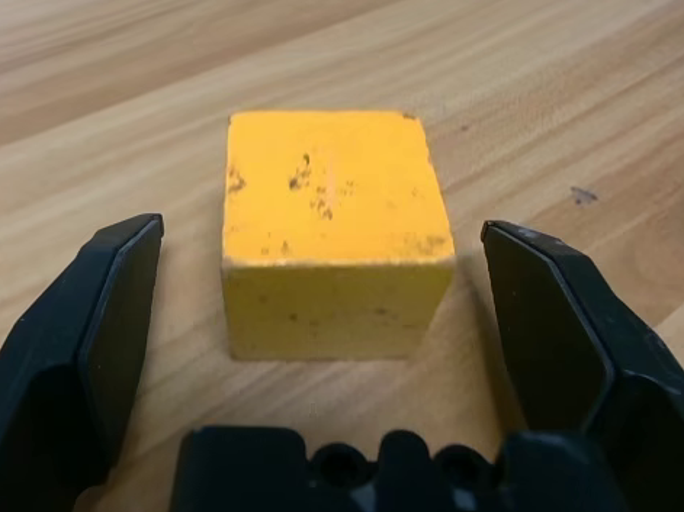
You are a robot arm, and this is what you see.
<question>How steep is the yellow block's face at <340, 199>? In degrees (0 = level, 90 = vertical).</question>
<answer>1 deg</answer>
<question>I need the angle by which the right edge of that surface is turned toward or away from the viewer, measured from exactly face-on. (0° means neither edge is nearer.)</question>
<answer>away from the viewer by 8 deg</answer>
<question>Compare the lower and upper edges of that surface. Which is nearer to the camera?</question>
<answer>the lower edge</answer>
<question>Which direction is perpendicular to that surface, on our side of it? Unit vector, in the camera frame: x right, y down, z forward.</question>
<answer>(0.11, -0.58, -0.80)</answer>
